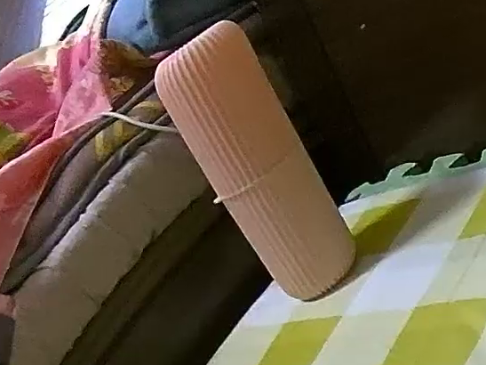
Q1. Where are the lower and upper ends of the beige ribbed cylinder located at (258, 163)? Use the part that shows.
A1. (332, 288) and (192, 38)

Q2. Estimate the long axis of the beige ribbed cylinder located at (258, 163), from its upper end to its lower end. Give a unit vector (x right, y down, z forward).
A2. x=0.54, y=0.81, z=0.24

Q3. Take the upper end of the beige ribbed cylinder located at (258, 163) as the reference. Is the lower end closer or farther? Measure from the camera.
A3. farther

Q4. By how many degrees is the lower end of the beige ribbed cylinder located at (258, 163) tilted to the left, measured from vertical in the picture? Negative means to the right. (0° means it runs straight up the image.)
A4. -29

